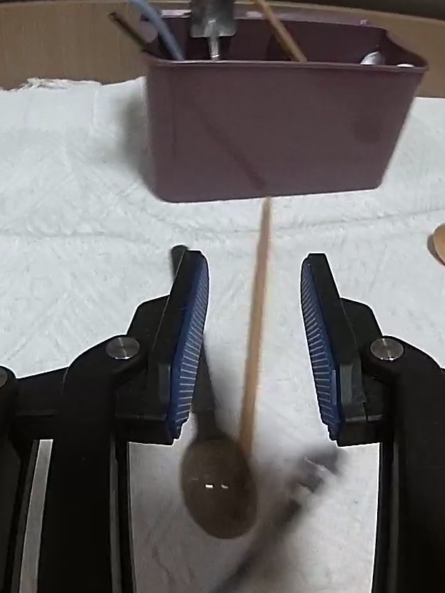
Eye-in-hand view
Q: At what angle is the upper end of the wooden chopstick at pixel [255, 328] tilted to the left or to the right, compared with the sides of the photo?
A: 5 degrees right
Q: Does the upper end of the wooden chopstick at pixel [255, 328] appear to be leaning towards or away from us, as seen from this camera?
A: Away
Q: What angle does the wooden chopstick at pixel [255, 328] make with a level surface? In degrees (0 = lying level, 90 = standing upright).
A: 0 degrees
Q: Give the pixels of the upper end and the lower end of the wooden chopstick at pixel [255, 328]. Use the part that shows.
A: [267, 197] and [243, 458]
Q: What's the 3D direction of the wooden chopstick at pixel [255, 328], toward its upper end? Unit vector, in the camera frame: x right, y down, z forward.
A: x=0.13, y=-0.81, z=0.58
